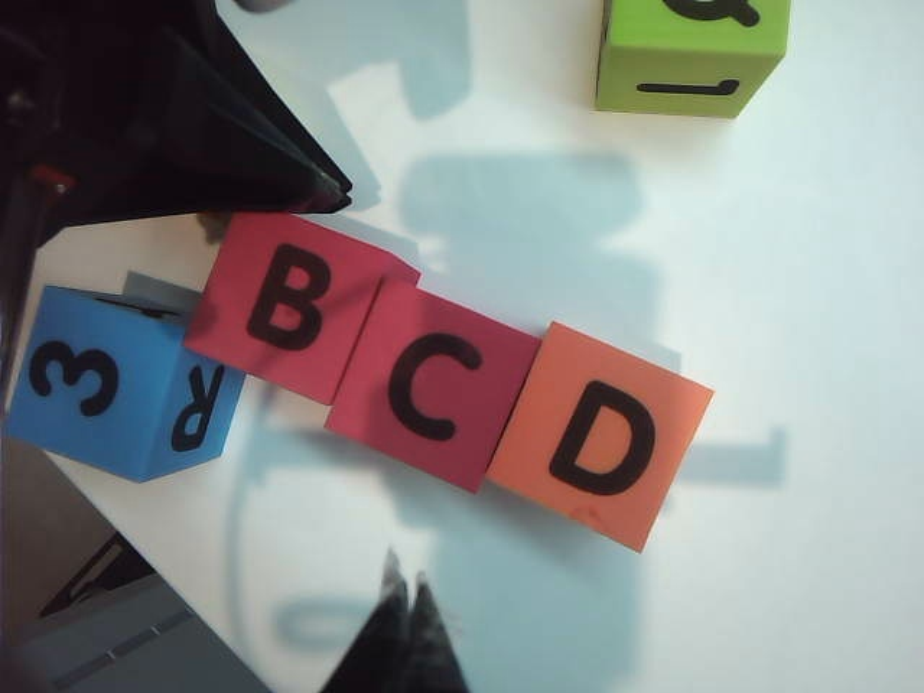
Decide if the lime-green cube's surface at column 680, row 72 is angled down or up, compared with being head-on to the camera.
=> down
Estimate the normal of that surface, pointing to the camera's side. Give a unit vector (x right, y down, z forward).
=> [-0.10, 1.00, -0.01]
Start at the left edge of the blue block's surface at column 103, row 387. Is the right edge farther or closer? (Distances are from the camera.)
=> closer
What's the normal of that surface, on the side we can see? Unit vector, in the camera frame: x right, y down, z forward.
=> [-0.13, -0.03, -0.99]
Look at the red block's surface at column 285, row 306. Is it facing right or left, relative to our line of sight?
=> left
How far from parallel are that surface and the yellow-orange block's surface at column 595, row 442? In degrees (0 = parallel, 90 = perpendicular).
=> 0 deg
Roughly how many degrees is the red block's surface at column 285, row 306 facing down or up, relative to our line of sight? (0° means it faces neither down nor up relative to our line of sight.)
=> up by 4 deg
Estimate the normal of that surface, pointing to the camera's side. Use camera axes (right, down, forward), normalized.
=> [-0.11, 0.00, -0.99]
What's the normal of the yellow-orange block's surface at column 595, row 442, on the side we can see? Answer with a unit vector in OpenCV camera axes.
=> [-0.12, 0.00, -0.99]
